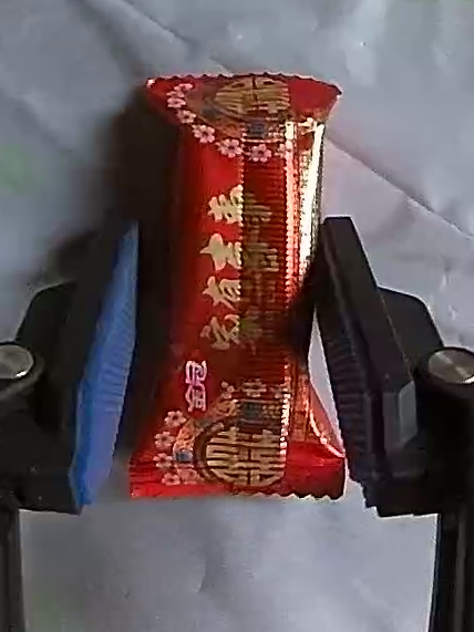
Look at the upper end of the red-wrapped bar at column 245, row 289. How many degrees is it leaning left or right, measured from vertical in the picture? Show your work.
Ends: upper column 256, row 74; lower column 231, row 502
Result: Right by 3°.
